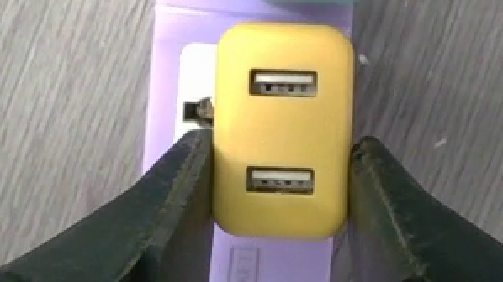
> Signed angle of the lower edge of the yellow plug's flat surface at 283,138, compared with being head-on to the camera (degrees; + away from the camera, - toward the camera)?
6
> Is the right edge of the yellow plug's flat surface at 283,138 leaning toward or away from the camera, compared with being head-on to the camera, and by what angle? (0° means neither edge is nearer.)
Toward by 2 degrees
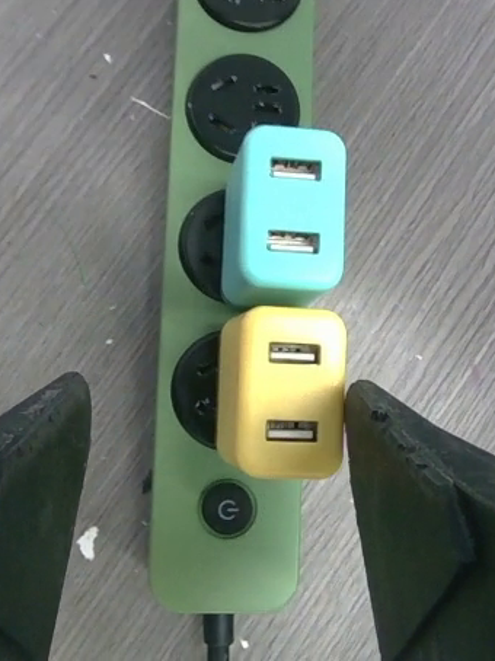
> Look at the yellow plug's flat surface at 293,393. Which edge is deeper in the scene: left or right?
Right
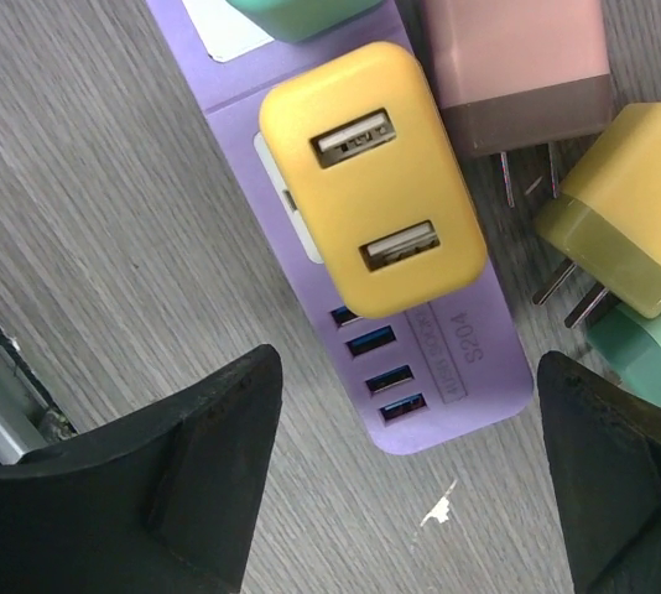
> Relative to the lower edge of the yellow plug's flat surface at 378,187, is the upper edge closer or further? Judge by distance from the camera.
Closer
